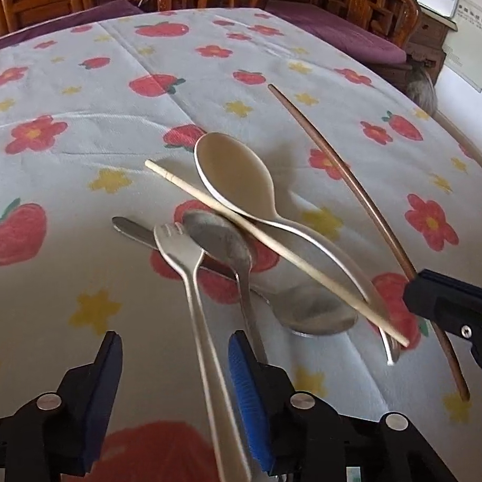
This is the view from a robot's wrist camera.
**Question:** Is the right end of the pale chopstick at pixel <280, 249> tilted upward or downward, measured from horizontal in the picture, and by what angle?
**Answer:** 35° down

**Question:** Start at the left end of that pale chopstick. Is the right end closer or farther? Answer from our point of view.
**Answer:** closer

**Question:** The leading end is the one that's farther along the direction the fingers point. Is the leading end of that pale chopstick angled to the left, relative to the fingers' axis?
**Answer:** yep

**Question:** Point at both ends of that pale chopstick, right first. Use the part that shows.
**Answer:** <408, 344> and <145, 162>

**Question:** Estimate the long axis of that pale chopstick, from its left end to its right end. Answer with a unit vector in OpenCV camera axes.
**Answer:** x=0.76, y=0.53, z=-0.37

